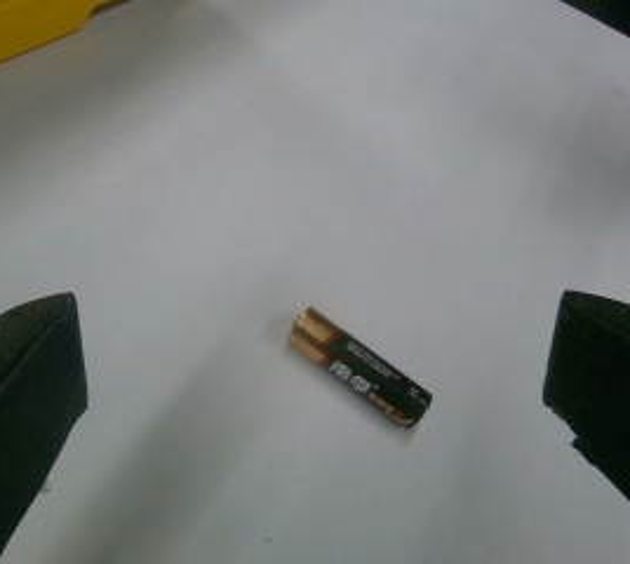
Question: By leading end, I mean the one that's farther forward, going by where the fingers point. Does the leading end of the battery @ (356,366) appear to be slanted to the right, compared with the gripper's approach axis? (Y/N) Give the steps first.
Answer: Ends: left (294,321); right (423,415)
Axis, right to left (right, down, forward): [-0.81, -0.58, 0.10]
Fingers: [-0.10, -0.30, 0.95]
Result: N

